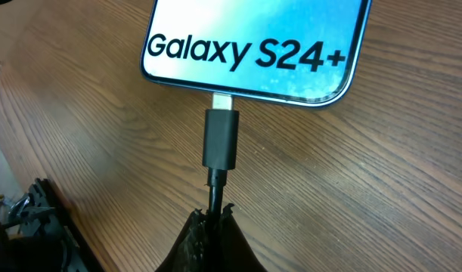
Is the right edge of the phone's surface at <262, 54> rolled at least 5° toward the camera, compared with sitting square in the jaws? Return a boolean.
true
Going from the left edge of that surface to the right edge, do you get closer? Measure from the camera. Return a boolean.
true
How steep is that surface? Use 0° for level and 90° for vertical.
8°
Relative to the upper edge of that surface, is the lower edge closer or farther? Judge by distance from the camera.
closer
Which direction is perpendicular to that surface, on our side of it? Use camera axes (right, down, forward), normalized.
x=-0.33, y=-0.11, z=-0.94
